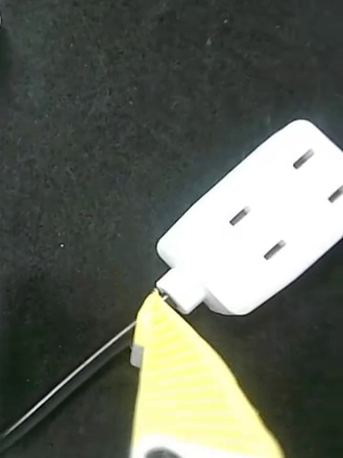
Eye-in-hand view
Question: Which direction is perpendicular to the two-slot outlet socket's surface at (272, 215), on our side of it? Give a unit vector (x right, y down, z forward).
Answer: [0.18, -0.12, -0.98]

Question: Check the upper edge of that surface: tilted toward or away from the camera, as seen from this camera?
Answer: away

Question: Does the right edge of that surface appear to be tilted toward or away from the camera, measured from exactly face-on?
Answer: away

